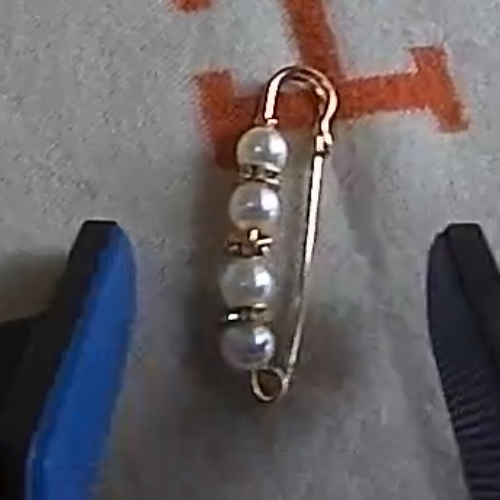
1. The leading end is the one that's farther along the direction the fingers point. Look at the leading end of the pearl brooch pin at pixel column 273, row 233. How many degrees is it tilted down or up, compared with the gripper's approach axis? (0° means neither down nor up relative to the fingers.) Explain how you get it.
Ends: upper column 299, row 65; lower column 245, row 400
Axis, lower to upper (right, down, forward): (0.16, -0.93, 0.32)
Fingers: (0.01, -0.50, 0.87)
Result: 41° up
